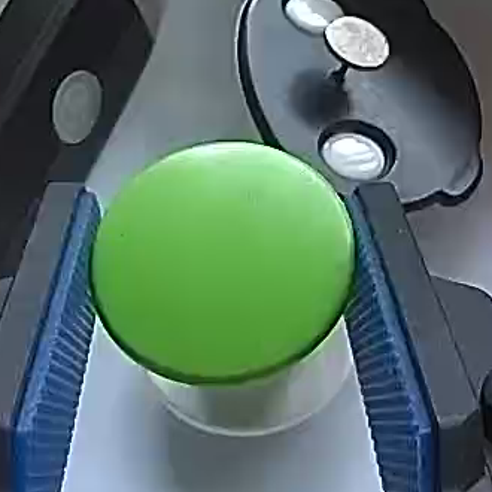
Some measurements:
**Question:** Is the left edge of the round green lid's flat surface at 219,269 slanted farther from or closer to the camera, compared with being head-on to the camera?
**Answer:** Farther from the camera.

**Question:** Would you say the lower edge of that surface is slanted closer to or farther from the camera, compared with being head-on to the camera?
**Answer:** Closer to the camera.

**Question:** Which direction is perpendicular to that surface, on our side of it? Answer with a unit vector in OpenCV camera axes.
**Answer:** [-0.13, -0.34, -0.93]

